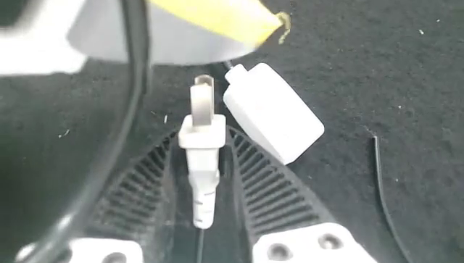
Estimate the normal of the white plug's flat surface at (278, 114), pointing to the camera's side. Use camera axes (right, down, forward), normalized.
x=0.22, y=-0.26, z=-0.94
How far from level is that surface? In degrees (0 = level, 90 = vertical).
2 degrees
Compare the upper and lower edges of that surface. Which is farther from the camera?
the upper edge
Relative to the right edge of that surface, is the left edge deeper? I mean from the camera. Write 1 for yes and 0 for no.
0
